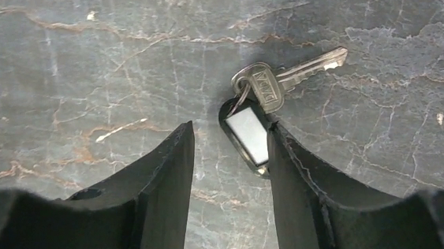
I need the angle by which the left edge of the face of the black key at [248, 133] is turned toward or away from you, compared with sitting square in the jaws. away by 8°
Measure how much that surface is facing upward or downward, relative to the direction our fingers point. up by 35°
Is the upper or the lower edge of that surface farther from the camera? lower
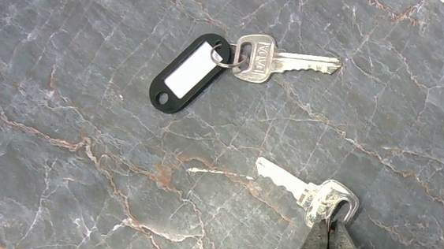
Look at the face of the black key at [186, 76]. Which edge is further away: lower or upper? upper
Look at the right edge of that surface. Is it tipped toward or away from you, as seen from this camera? toward
